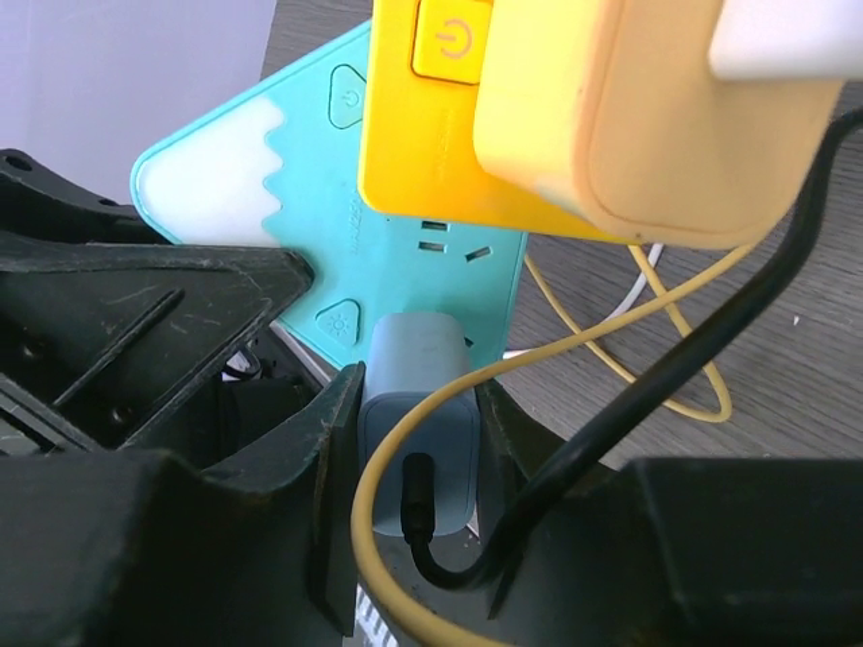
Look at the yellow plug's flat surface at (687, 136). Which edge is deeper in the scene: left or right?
Right

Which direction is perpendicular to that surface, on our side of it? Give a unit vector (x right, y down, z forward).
[0.13, 0.38, -0.92]

